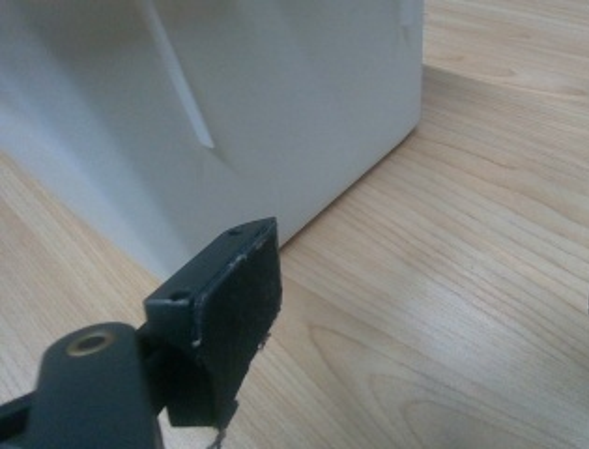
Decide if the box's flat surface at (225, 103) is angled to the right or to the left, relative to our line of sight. To the right.
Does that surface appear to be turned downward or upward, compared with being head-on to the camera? Downward.
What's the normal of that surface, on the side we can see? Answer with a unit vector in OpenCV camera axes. x=0.69, y=0.42, z=-0.59
